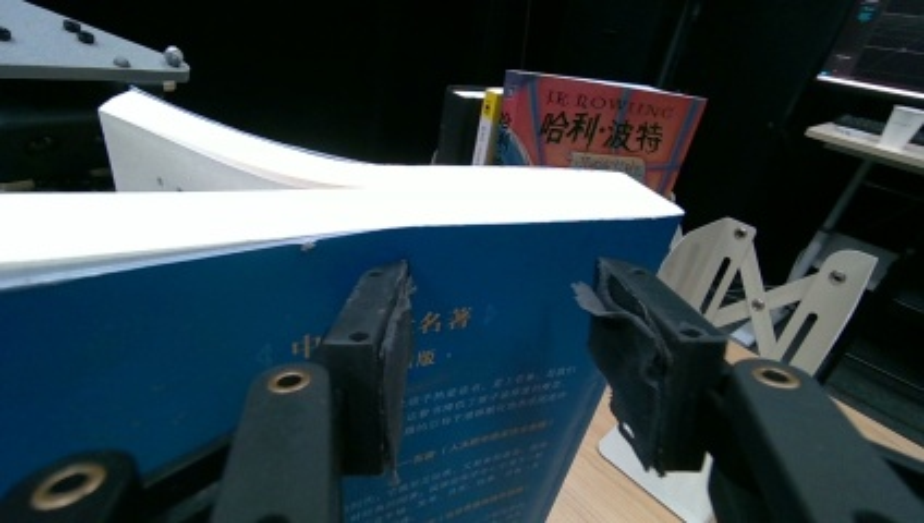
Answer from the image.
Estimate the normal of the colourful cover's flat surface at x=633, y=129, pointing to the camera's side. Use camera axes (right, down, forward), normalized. (0.26, 0.48, -0.84)
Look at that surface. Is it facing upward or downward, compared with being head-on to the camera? downward
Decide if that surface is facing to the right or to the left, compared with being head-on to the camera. to the right
